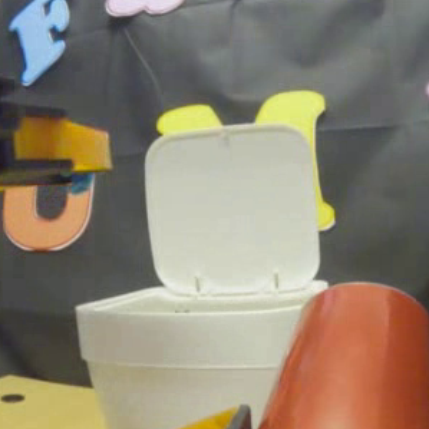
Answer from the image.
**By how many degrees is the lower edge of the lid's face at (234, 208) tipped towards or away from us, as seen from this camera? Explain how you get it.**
Normal (right, down, forward): [-0.27, 0.02, -0.96]
Result: away by 1°

